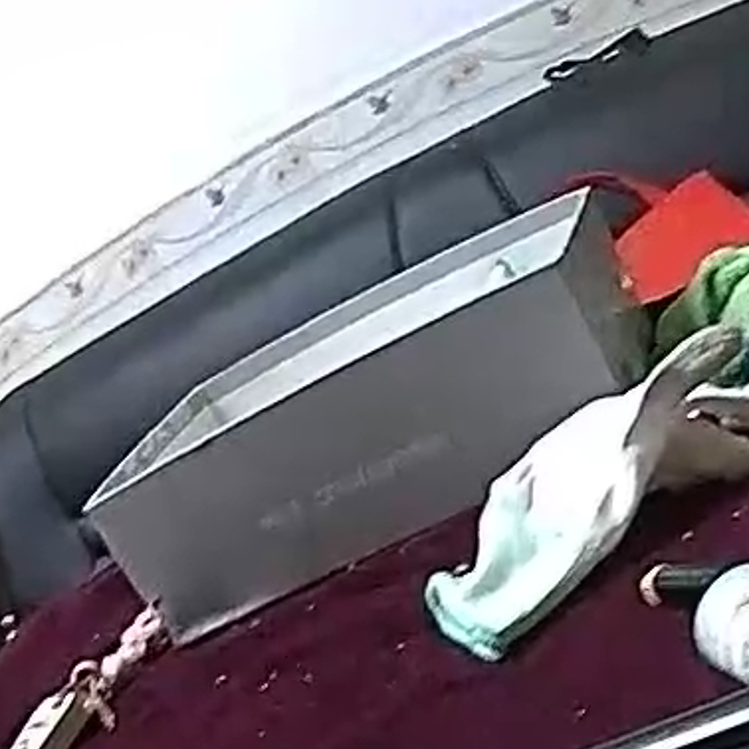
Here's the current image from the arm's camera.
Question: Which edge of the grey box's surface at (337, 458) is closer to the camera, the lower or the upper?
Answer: upper

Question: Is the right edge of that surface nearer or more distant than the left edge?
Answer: nearer

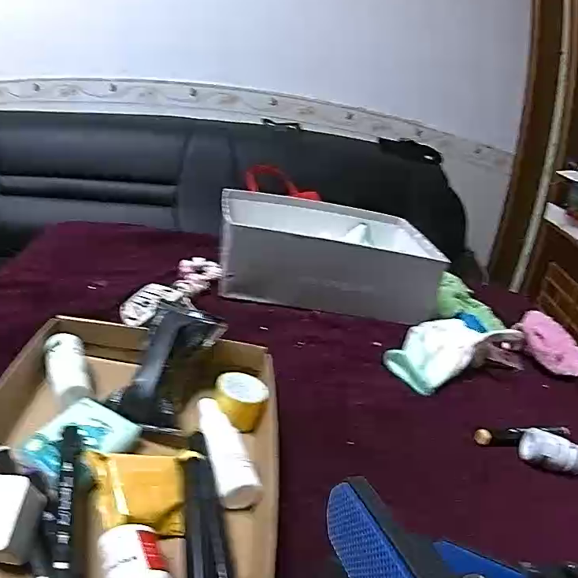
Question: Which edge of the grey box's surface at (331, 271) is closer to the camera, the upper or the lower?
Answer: upper

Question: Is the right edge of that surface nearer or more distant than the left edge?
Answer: more distant

